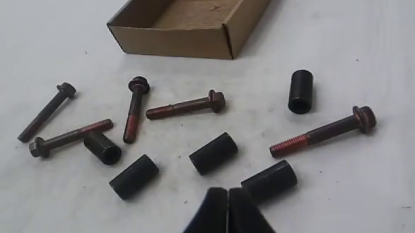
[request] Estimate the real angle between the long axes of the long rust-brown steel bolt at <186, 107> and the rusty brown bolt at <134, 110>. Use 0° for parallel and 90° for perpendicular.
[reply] 84 degrees
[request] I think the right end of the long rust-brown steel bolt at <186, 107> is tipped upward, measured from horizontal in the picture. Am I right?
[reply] yep
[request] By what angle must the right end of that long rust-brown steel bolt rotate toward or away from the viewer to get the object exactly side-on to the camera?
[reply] turn it 25 degrees away from the viewer
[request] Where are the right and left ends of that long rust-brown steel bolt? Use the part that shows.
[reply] <224, 99> and <146, 116>
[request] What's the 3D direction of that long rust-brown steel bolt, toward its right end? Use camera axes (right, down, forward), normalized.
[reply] (0.91, -0.19, -0.37)
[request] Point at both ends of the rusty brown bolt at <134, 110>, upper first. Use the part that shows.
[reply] <141, 76> and <128, 143>
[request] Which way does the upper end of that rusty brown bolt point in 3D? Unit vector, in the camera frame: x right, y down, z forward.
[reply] (0.00, -0.75, 0.66)
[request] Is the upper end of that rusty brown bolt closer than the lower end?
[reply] nope
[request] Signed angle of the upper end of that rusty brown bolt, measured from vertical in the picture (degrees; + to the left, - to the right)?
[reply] -11
